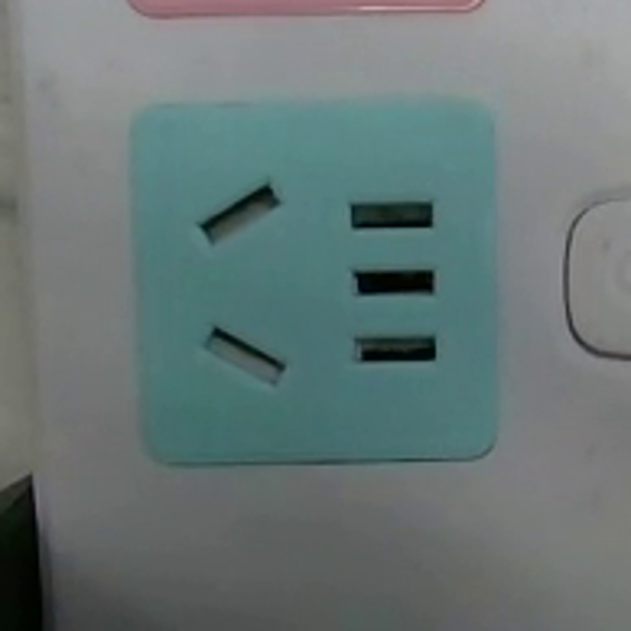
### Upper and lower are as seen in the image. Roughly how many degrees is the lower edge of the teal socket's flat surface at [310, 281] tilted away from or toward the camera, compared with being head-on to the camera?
3° away

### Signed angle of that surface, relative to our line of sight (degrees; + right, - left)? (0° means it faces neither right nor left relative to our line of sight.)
-7

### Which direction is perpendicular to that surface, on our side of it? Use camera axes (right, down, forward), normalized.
(-0.12, 0.08, -0.99)

